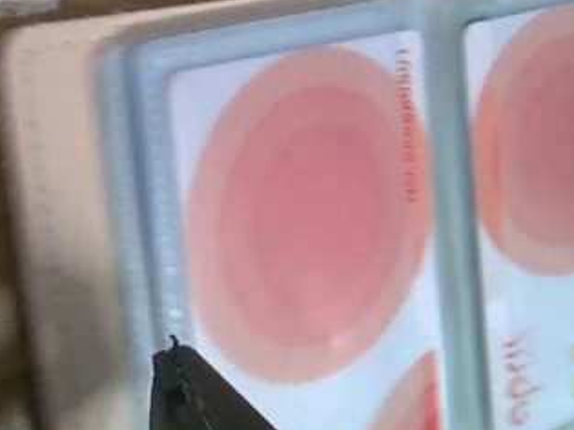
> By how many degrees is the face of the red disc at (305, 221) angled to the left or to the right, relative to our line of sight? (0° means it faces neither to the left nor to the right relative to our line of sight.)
to the right by 45 deg
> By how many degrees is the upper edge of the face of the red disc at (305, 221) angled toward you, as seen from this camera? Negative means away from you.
12
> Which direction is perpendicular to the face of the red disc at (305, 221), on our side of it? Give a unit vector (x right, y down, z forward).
[0.68, 0.14, -0.72]
